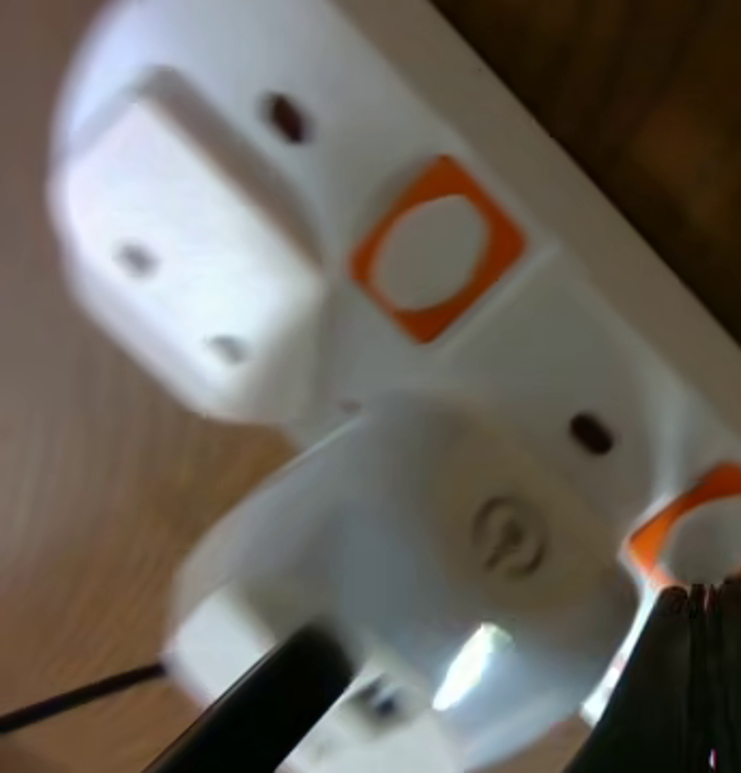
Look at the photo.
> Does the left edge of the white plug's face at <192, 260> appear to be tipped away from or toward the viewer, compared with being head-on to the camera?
away
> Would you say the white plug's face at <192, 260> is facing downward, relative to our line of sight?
yes
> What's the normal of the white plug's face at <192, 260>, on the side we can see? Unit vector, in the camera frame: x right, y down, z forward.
x=-0.63, y=0.51, z=-0.59
